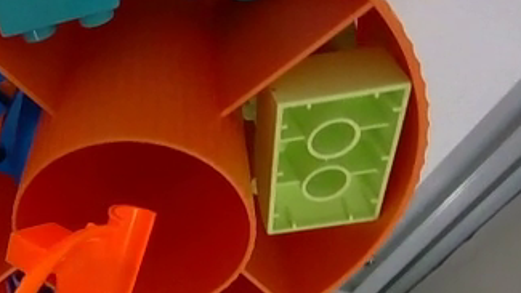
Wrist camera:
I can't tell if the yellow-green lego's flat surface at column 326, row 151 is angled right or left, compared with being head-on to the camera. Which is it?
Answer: Right.
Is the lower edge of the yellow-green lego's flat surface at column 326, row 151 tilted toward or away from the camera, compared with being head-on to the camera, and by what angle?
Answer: 42° away.
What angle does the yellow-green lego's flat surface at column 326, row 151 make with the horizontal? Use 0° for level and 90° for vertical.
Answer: 8°.
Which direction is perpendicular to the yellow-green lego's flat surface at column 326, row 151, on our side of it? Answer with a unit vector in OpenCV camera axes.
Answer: [0.17, 0.64, -0.75]
